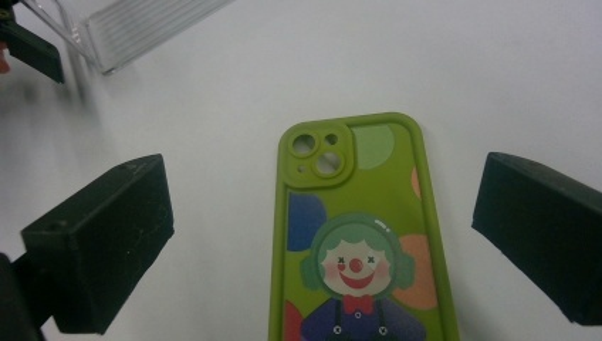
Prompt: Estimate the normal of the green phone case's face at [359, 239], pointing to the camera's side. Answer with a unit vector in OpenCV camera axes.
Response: (-0.21, -0.43, -0.88)

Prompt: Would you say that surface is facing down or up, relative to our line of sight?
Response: up

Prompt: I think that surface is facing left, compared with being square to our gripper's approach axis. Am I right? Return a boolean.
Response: true

